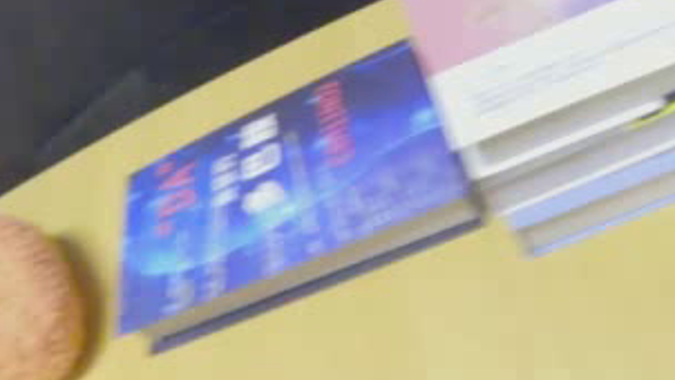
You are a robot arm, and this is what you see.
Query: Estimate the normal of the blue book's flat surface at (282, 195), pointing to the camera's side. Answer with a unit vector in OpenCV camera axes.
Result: (-0.46, -0.56, -0.69)
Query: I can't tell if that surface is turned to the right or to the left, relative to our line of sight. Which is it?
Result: To the left.
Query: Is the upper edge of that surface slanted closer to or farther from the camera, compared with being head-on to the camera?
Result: Farther from the camera.
